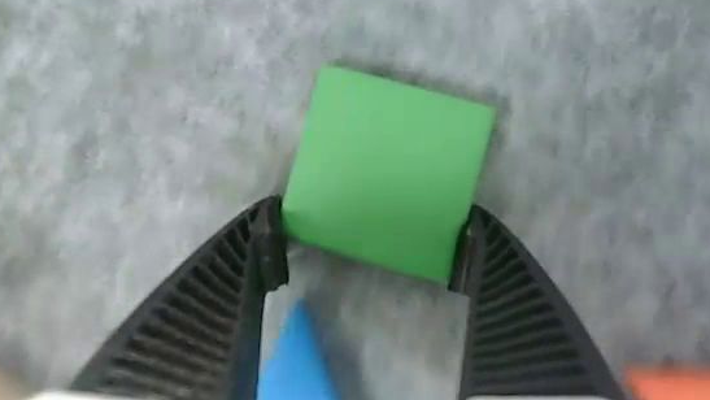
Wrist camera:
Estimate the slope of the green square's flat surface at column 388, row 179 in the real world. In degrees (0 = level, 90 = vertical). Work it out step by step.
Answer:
Normal (right, down, forward): [-0.11, 0.15, -0.98]
Up: [-0.04, 0.13, -0.99]
Result: 4°
